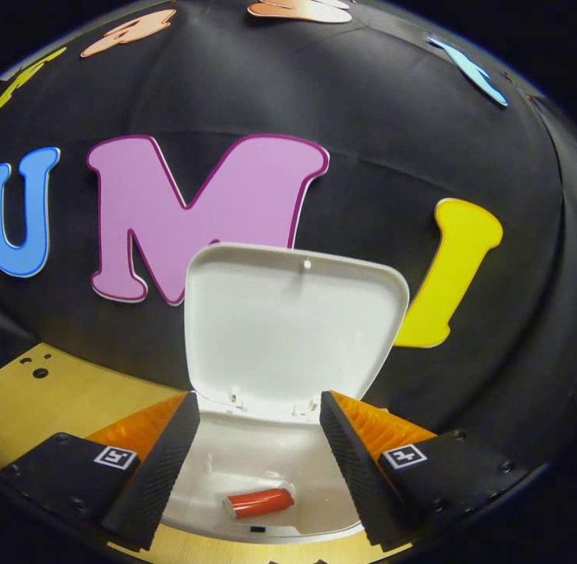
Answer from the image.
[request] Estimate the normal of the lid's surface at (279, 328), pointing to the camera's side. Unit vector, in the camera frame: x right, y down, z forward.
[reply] x=0.05, y=0.32, z=-0.95
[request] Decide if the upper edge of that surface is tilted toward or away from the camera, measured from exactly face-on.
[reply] Toward.
